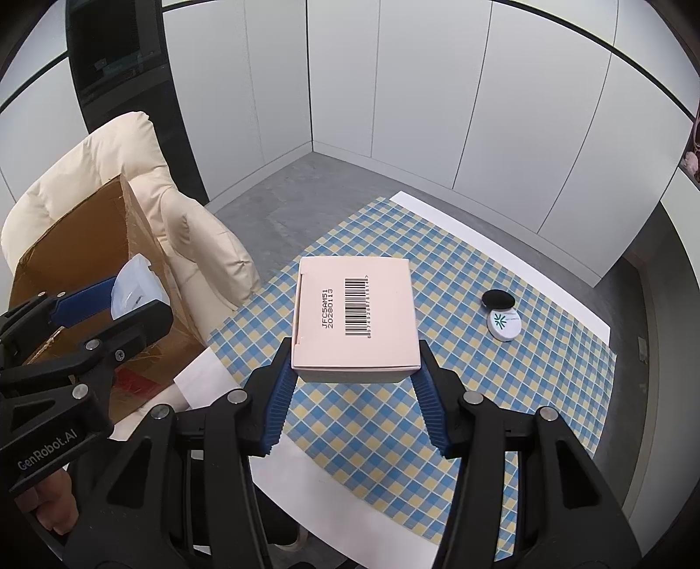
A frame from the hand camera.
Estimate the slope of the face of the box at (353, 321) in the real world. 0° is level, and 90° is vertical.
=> 8 degrees
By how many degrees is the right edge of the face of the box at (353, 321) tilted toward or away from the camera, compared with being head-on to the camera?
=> away from the camera by 2 degrees
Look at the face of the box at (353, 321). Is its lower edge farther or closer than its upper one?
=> closer
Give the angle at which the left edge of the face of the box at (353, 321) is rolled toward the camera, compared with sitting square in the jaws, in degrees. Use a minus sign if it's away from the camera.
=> 1
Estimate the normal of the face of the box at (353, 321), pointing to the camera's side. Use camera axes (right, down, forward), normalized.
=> [0.01, -0.46, -0.89]
